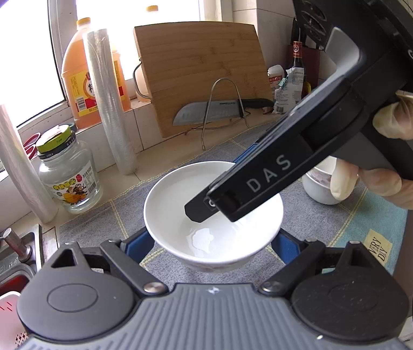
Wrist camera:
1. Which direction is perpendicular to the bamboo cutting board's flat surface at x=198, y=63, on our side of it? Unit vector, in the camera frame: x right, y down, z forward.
x=0.54, y=0.18, z=-0.82
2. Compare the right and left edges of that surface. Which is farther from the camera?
right
